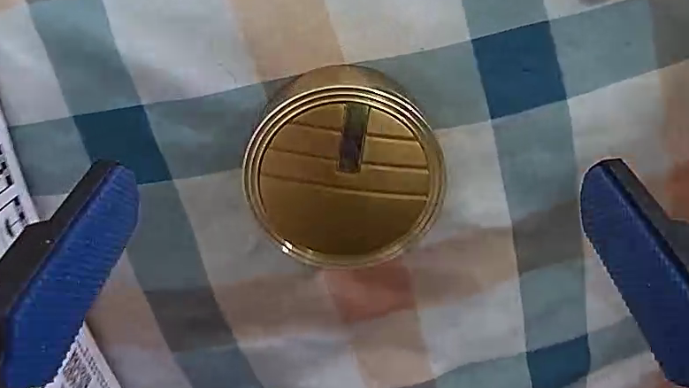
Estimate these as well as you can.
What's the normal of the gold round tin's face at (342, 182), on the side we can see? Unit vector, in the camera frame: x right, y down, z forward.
x=0.02, y=0.41, z=-0.91

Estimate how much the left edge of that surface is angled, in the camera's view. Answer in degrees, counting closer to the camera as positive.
1

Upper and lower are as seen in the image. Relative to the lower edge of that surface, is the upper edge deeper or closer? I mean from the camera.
Closer

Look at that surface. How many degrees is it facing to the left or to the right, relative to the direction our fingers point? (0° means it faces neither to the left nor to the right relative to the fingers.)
1° right

